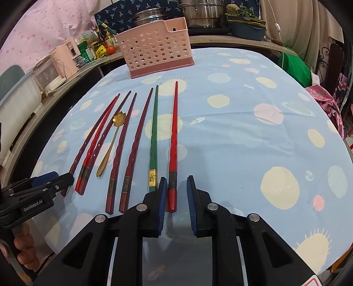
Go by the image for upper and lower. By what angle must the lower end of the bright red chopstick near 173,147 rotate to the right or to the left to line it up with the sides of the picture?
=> turn it to the right by 2 degrees
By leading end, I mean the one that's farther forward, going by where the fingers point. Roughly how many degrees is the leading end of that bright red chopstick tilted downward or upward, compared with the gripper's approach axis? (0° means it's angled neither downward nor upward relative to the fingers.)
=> upward by 37 degrees
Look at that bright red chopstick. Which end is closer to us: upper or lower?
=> the lower end
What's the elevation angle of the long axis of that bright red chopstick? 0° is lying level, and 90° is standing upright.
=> 1 degree
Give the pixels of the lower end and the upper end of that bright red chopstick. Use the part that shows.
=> 171,213 and 176,81
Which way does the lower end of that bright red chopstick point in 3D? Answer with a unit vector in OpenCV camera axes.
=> [-0.02, 0.76, -0.64]
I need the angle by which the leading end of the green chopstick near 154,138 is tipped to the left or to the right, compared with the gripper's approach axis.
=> to the left by 6 degrees
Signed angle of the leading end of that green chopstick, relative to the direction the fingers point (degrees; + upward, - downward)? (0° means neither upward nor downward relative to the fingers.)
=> 36
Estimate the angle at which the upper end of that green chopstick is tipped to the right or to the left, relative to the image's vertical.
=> to the right by 2 degrees
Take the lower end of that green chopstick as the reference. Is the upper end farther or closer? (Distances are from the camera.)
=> farther
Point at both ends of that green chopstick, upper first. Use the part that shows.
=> 157,85 and 153,192
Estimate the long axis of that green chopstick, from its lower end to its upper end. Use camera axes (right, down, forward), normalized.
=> [-0.08, -0.74, 0.66]
